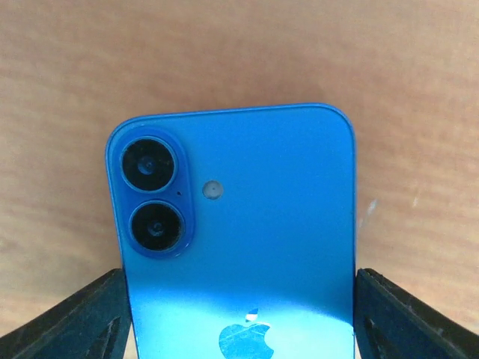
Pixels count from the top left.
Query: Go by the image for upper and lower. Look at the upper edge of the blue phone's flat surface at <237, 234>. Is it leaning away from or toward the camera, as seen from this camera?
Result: Toward.
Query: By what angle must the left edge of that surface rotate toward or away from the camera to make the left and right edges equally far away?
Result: Turn it away from the camera by 2 degrees.
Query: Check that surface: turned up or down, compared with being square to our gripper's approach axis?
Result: Up.
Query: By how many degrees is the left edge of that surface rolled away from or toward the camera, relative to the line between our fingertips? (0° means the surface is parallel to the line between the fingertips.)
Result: Toward by 3 degrees.
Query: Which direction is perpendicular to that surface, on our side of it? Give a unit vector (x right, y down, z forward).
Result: [0.04, 0.20, -0.98]
